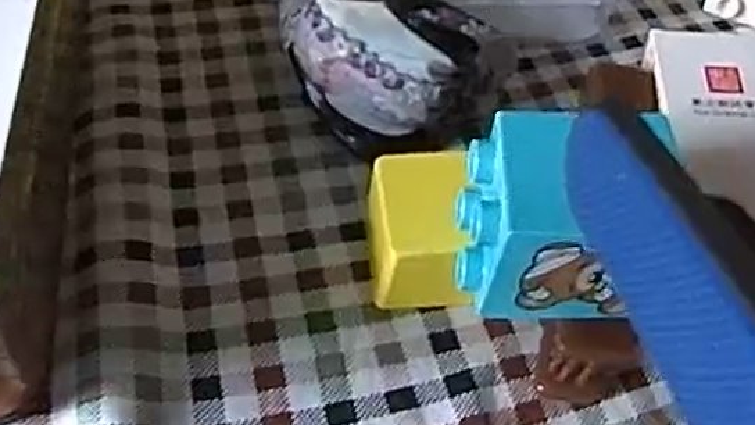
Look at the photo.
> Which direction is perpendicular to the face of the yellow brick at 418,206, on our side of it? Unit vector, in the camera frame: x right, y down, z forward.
x=0.10, y=-0.59, z=-0.80
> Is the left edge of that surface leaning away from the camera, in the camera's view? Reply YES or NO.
NO
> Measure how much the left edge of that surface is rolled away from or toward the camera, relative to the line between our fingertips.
3 degrees away
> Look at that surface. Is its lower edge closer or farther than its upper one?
Closer
